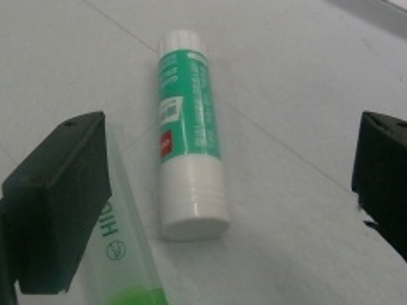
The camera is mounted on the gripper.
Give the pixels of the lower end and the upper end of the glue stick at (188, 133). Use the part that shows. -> (195, 239) and (181, 30)
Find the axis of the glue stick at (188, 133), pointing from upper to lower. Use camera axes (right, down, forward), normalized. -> (0.08, 0.88, -0.48)
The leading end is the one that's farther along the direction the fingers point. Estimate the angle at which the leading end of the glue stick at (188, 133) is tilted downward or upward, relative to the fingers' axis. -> up by 38 deg
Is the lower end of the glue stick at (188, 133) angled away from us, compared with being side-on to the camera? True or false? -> false
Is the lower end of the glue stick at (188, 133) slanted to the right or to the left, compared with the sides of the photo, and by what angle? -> right by 4 deg
